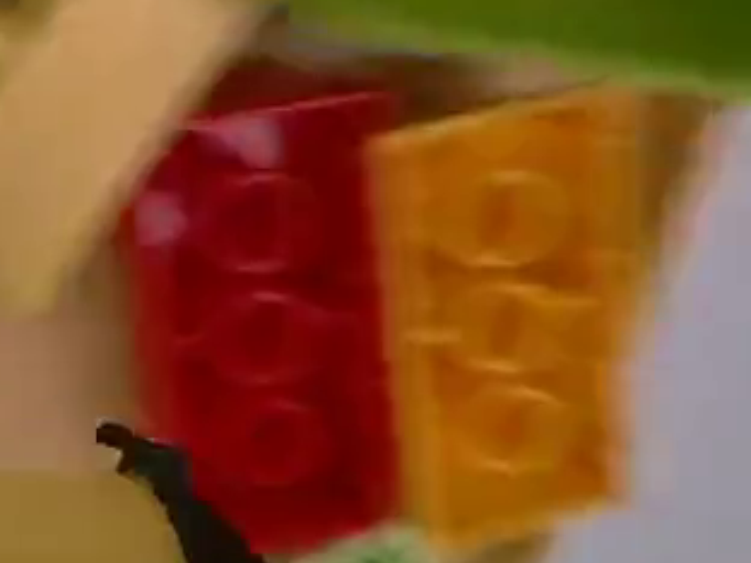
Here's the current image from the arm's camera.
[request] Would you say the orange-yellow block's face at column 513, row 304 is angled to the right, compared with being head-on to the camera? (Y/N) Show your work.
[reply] Normal (right, down, forward): [0.45, 0.34, -0.83]
Result: Y
